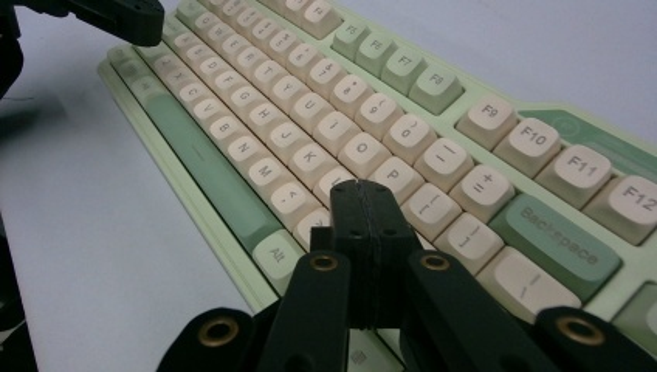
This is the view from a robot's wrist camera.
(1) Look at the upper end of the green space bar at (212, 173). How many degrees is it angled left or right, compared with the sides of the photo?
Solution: left by 38 degrees
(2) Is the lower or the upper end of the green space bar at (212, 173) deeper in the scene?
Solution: the upper end
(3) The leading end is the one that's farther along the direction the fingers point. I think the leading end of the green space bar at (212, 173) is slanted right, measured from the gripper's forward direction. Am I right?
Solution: no
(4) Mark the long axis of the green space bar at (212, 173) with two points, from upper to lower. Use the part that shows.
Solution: (154, 97) and (265, 241)
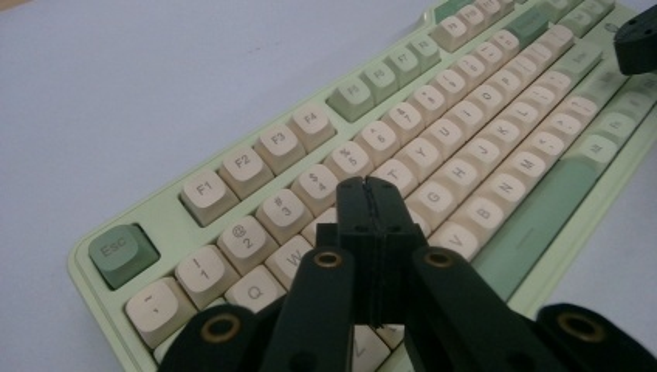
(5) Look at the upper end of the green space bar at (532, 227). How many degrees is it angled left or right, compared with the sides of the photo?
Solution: right by 38 degrees
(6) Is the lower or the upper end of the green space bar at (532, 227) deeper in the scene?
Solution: the upper end
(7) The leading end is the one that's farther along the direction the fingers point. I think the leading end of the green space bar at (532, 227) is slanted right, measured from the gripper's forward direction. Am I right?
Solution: yes
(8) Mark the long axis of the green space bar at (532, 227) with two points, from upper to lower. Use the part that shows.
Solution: (582, 162) and (486, 286)
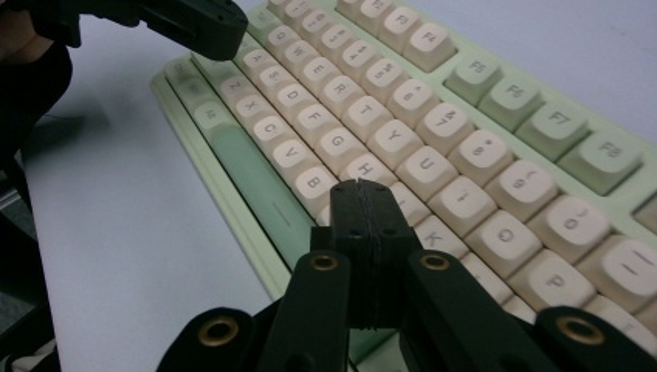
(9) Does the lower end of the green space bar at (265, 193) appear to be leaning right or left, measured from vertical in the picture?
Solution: right
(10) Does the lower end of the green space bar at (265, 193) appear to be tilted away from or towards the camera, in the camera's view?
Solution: towards the camera
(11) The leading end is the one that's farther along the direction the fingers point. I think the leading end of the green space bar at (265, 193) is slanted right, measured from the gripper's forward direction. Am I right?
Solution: no
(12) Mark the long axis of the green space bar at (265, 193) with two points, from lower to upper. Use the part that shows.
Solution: (307, 257) and (223, 127)
